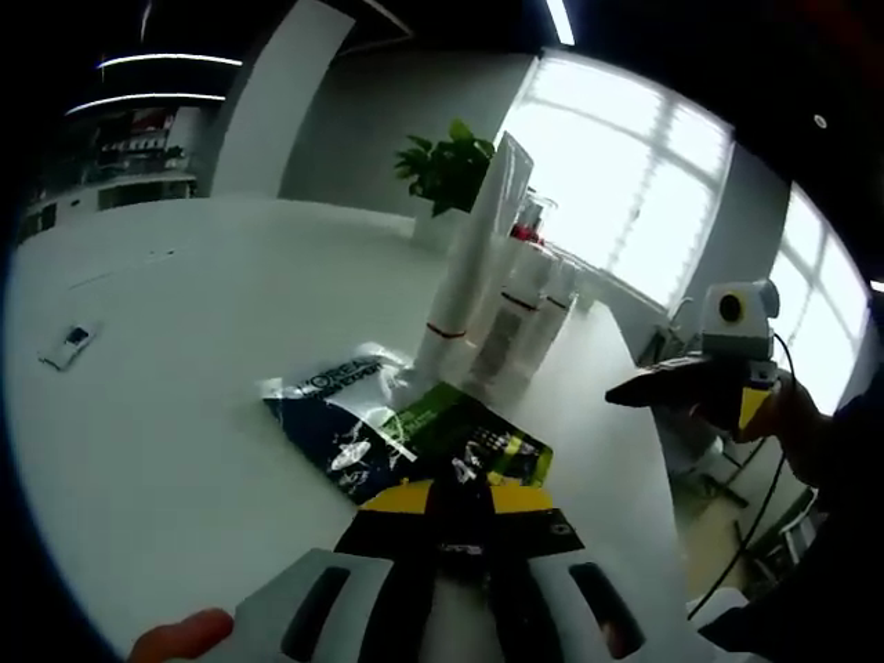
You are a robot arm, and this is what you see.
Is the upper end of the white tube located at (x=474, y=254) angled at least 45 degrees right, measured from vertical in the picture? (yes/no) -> No.
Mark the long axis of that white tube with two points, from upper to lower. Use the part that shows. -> (x=523, y=139) and (x=427, y=372)
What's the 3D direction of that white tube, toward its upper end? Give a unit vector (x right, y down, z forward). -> x=0.34, y=-0.86, z=-0.37
